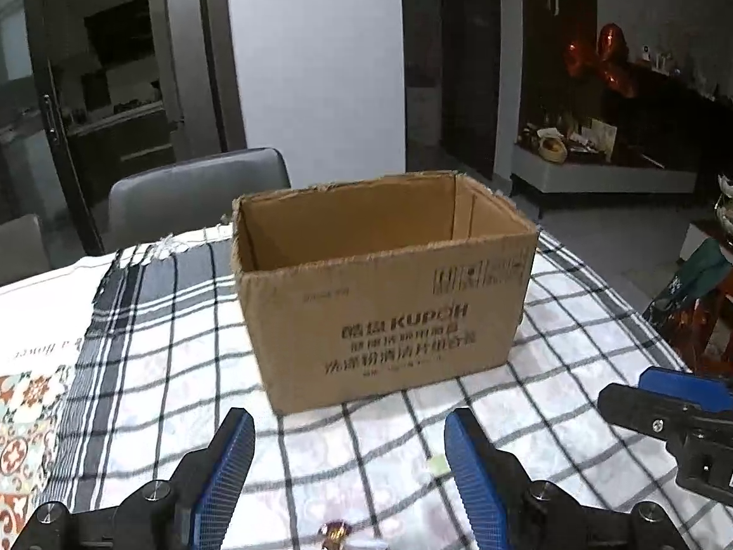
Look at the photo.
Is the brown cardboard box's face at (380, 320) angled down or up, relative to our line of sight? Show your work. Normal (right, down, forward): (0.25, 0.54, -0.80)
Result: down
